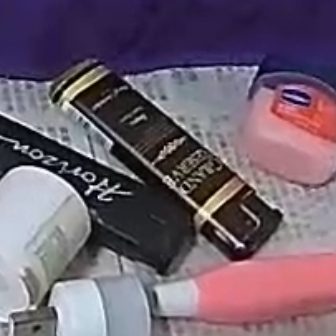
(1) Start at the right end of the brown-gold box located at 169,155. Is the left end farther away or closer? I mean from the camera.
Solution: farther away
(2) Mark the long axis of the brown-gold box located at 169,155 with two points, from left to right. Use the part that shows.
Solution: 68,68 and 268,243
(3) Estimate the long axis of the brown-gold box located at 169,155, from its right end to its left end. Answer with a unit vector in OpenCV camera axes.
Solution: [-0.74, -0.64, 0.21]
